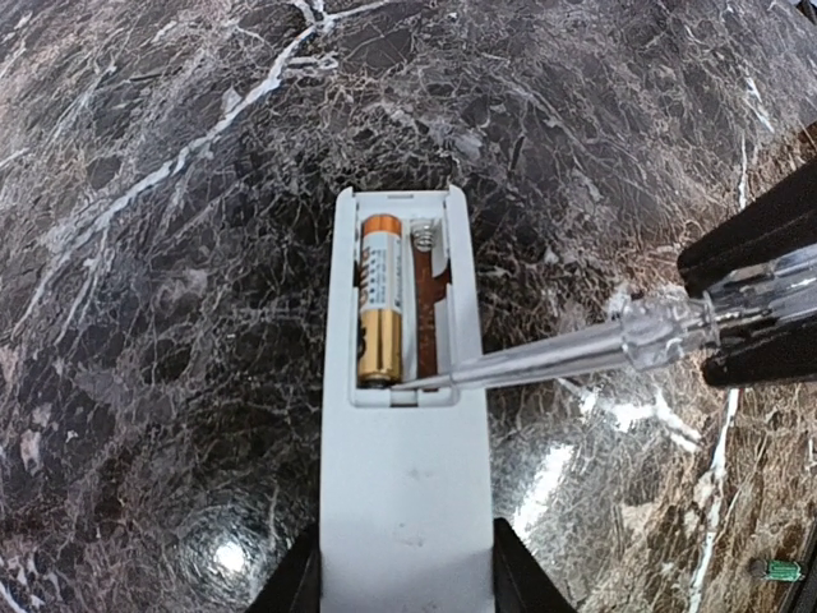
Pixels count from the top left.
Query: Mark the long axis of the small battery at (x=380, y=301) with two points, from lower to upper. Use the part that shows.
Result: (x=380, y=387) and (x=380, y=215)
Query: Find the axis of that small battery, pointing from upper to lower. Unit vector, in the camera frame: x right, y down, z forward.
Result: x=0.03, y=0.91, z=-0.42
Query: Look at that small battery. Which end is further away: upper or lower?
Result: the upper end
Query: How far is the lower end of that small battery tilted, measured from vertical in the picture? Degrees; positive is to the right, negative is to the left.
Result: 0
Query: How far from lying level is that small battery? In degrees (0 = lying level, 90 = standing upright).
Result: 12 degrees
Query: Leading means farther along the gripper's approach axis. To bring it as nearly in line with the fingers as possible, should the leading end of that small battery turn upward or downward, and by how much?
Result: turn it 41 degrees downward
